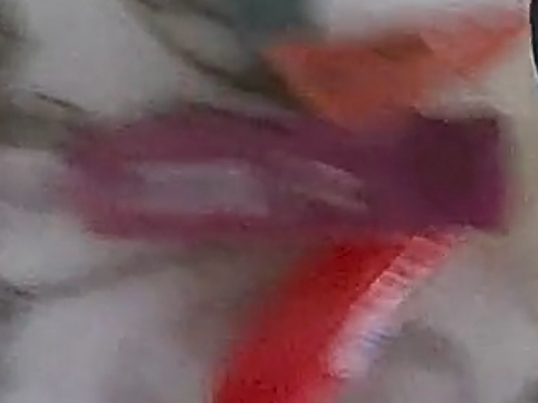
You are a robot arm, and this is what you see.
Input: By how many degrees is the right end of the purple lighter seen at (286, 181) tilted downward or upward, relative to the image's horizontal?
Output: 0 degrees
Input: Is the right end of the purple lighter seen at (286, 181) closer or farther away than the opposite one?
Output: Closer
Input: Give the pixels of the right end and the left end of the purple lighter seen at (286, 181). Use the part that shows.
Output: (506, 174) and (66, 171)
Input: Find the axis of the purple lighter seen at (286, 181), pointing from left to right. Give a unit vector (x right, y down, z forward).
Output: [0.85, 0.04, -0.53]
